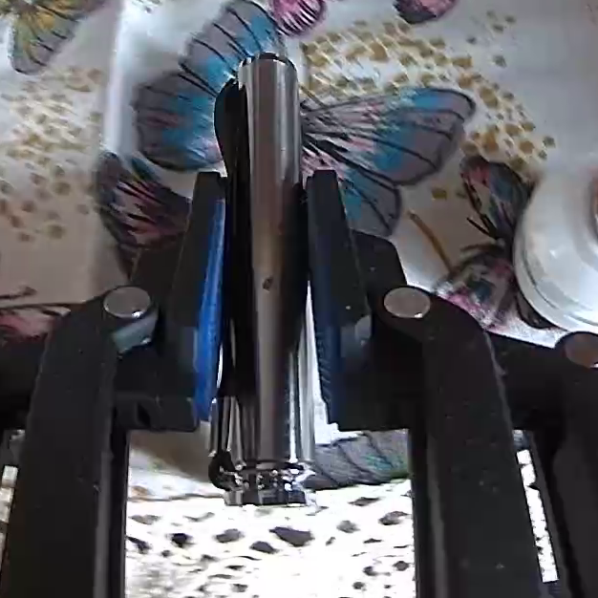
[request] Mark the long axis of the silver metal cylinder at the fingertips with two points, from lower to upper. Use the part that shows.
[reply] [271, 504] and [272, 54]
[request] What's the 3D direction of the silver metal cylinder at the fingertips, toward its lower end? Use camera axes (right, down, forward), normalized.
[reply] (0.02, 0.96, -0.29)
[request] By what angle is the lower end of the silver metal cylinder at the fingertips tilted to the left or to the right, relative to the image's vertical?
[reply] 0 deg
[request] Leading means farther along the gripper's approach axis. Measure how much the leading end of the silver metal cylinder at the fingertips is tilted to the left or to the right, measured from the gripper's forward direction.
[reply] 1 deg right
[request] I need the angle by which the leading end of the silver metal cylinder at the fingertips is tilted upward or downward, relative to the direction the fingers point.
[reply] 33 deg up
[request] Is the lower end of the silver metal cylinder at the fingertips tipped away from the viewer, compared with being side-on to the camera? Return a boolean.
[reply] false
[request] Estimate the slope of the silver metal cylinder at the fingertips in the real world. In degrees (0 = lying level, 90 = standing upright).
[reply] 3 deg
